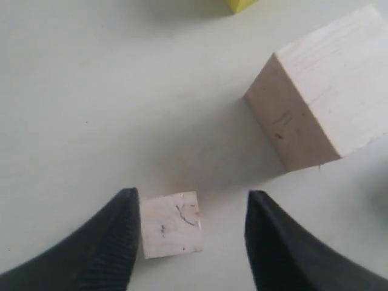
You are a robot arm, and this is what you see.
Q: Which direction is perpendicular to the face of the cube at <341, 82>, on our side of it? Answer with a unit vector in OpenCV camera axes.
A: [0.06, -0.16, -0.99]
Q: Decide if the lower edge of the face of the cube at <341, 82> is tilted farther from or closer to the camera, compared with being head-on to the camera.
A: Closer to the camera
